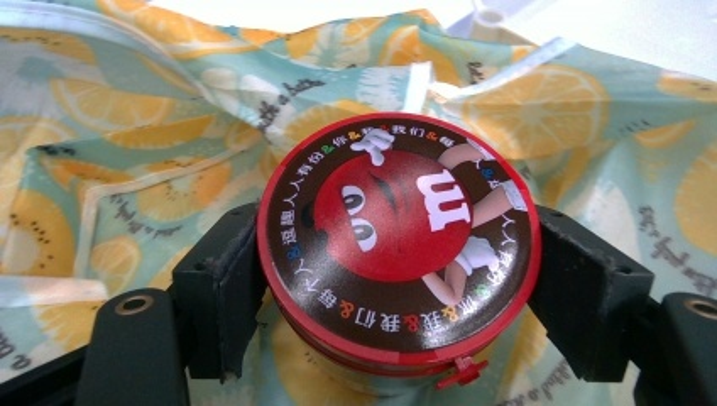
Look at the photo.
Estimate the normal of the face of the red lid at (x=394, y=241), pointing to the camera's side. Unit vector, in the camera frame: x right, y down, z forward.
[-0.01, -0.51, -0.86]

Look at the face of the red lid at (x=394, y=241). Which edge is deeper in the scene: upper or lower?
Upper

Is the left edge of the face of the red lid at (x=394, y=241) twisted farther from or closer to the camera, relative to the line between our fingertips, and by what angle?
1 degree farther

